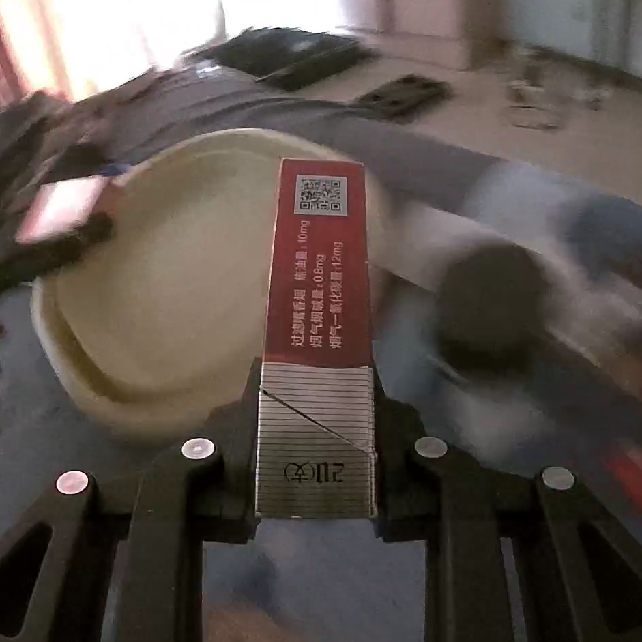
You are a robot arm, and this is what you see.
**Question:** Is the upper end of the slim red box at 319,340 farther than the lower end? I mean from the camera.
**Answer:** Yes.

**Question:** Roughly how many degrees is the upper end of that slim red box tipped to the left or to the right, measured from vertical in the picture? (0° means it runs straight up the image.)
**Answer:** 2° right.

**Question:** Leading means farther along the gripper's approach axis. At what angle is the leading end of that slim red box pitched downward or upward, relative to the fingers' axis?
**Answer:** 45° up.

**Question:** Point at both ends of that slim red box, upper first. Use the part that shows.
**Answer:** 325,160 and 312,519

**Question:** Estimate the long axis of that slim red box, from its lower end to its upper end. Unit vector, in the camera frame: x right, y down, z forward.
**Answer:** x=0.03, y=-0.92, z=0.38

